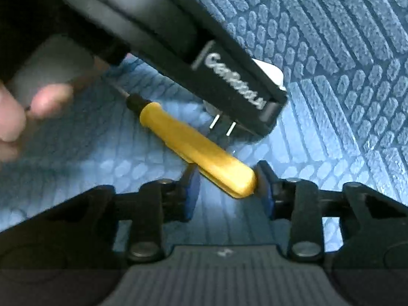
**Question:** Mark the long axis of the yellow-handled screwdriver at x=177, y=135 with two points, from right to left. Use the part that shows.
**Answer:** x=253, y=191 and x=104, y=76

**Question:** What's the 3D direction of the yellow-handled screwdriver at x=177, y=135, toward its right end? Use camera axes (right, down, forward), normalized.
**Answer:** (0.72, 0.53, -0.45)

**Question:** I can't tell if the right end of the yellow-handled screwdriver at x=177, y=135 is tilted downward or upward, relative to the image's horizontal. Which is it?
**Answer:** Downward

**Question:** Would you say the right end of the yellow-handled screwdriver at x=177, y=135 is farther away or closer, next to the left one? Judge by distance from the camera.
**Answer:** Closer

